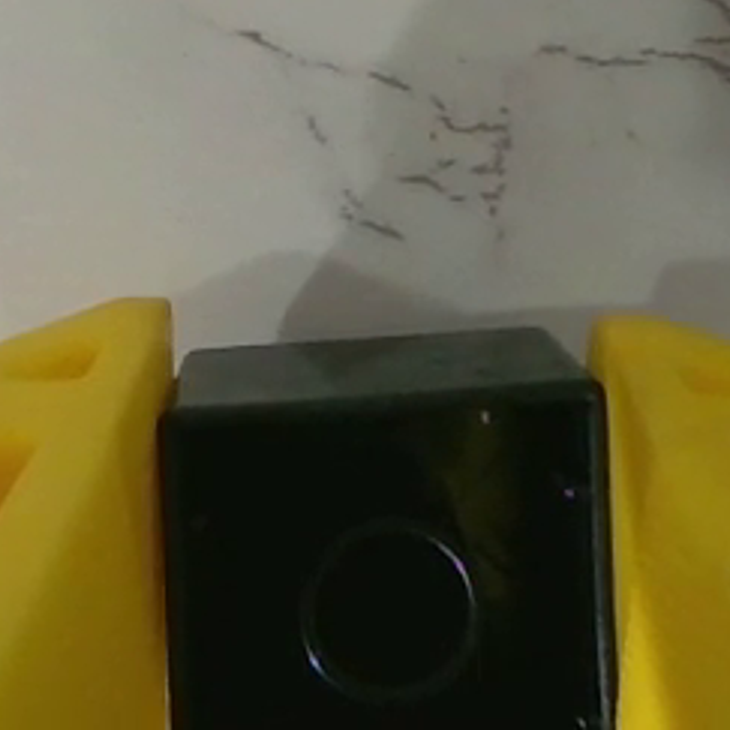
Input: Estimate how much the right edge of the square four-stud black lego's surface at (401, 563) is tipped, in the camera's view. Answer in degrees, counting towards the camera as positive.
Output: -5
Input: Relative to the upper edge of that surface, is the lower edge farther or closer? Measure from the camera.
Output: Farther
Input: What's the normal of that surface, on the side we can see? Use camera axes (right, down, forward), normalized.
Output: x=0.04, y=0.29, z=-0.96
